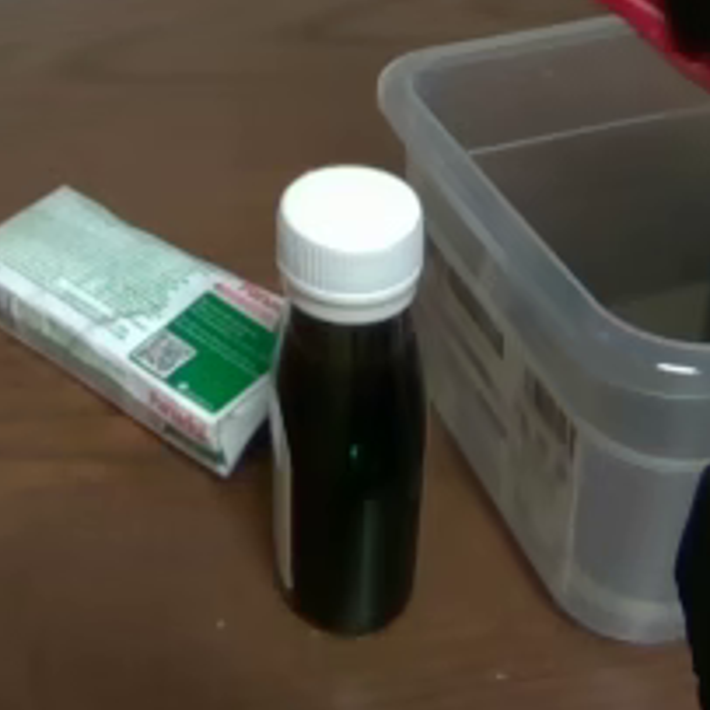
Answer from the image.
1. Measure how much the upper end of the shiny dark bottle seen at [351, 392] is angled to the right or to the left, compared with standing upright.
Right by 1 degree.
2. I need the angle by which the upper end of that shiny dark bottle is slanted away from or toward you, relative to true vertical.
Away by 7 degrees.
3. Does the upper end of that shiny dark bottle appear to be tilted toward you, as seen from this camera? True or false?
True.
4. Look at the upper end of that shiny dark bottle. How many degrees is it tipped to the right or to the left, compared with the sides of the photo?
Right by 2 degrees.
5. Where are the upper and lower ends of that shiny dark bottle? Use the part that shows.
[358, 169] and [343, 633]
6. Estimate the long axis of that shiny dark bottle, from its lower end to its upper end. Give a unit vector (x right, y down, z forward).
[0.04, -0.82, -0.58]
